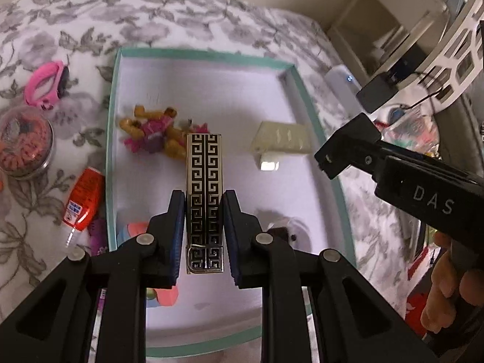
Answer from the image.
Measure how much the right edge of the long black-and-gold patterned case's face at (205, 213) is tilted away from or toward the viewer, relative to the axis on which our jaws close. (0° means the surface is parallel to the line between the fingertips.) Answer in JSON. {"direction": "away", "degrees": 2}
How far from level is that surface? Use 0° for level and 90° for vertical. 13°
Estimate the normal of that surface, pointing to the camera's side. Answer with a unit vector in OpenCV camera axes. (0.23, -0.13, -0.96)
